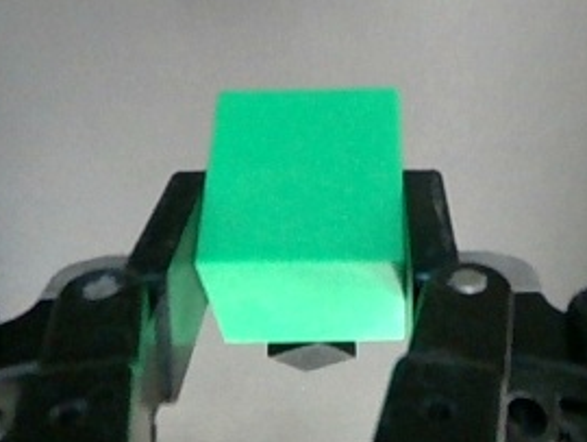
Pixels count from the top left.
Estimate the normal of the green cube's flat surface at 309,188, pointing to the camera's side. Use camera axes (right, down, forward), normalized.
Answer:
(-0.11, -0.45, -0.89)
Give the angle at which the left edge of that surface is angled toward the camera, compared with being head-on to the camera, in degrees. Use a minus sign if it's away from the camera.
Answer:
-6
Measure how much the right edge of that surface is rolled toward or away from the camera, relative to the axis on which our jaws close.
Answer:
2° toward
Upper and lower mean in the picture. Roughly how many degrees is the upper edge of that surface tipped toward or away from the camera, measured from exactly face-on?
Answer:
29° away
